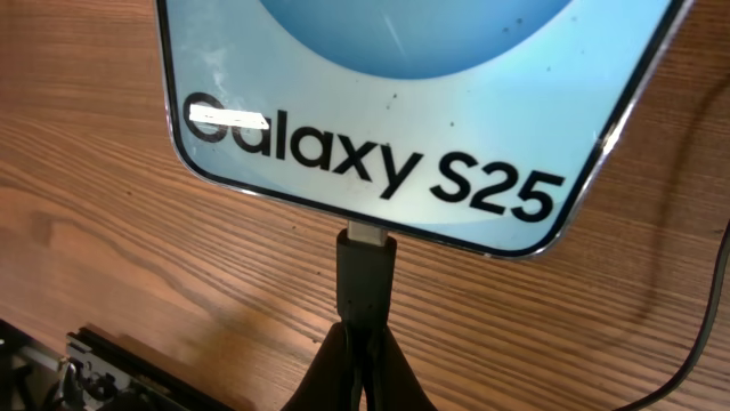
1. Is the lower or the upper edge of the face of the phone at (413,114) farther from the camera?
the lower edge
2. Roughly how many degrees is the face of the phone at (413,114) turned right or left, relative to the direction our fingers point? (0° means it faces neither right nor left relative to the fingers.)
left by 14°
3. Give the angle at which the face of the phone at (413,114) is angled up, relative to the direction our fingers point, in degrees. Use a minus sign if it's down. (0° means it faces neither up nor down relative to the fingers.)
-1
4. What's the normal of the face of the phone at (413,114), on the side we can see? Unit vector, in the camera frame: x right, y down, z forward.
x=-0.24, y=0.42, z=-0.87
